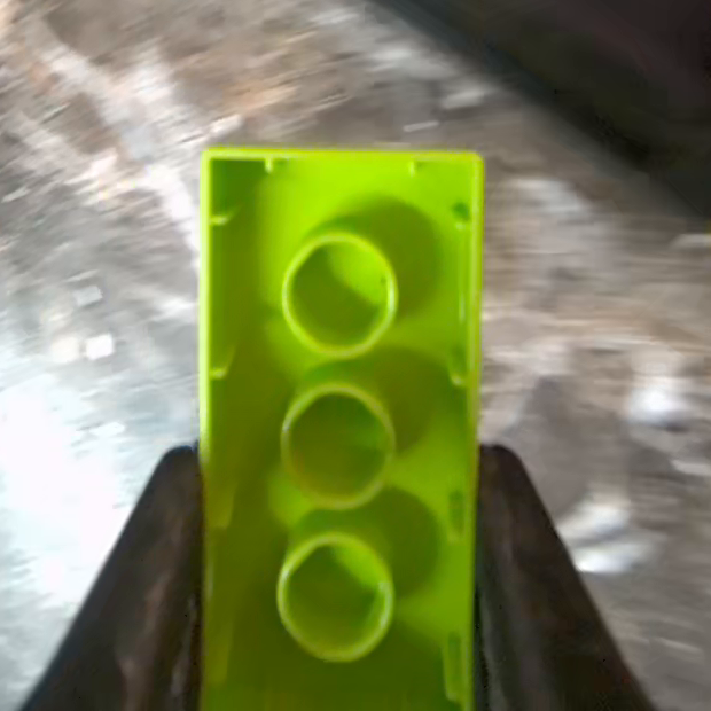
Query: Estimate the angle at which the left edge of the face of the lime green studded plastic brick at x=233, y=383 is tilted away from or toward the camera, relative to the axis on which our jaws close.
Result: 3 degrees away from the camera
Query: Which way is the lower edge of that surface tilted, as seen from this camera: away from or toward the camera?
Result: away from the camera
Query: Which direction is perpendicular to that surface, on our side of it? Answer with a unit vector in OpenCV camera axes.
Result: [0.00, 0.22, -0.98]
